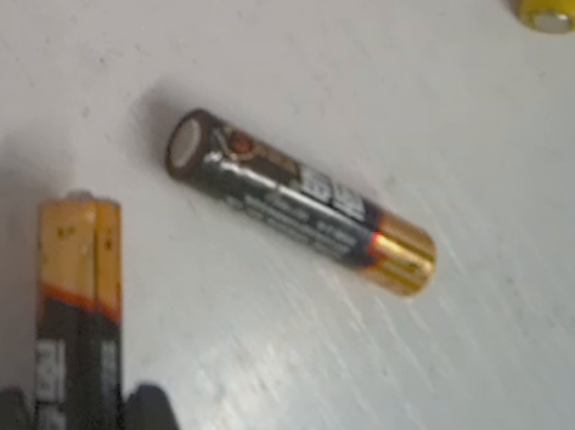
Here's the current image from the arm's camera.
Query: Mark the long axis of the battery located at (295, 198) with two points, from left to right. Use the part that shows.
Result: (173, 131) and (431, 274)
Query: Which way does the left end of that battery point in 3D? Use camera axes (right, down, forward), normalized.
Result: (-0.73, -0.35, -0.59)
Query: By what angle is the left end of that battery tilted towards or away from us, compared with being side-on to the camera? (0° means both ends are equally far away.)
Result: Towards us by 37 deg.
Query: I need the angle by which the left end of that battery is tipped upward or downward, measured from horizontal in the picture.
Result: Upward by 29 deg.
